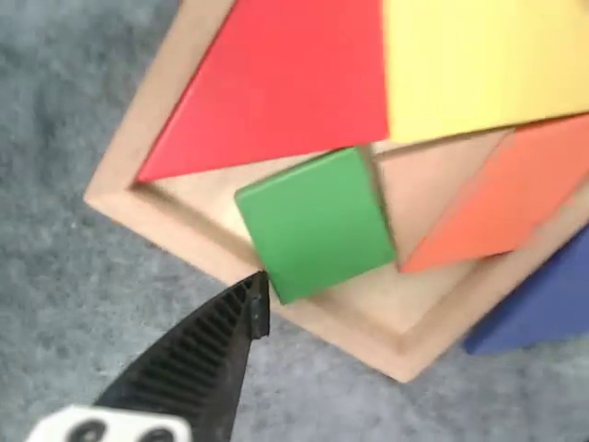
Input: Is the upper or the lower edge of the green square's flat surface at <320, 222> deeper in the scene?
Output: the lower edge
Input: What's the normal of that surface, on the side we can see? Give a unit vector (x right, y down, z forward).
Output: x=0.01, y=0.40, z=-0.91
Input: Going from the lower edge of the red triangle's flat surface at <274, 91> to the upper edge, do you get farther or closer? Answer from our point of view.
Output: closer
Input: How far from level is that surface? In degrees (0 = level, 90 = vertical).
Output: 4 degrees
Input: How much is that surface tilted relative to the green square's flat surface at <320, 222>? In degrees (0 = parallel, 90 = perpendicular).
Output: 1 degree
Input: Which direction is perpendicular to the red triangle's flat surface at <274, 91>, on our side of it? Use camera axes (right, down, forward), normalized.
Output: x=0.01, y=0.43, z=-0.90
